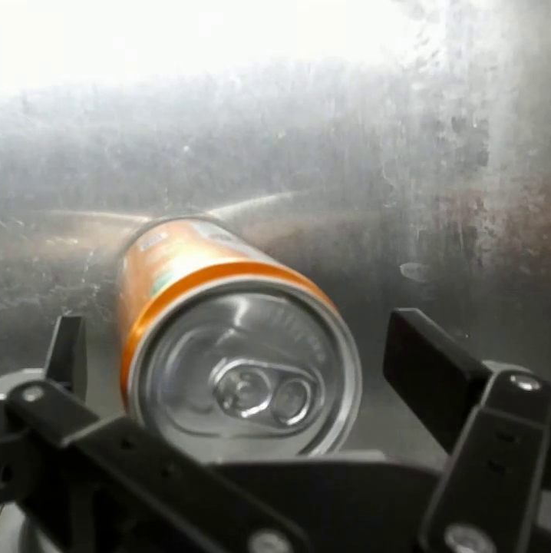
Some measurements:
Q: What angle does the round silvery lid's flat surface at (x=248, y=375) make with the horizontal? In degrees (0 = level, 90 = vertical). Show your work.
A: Normal (right, down, forward): [0.32, 0.16, -0.93]
Up: [0.30, 0.16, -0.94]
Result: 1 degree
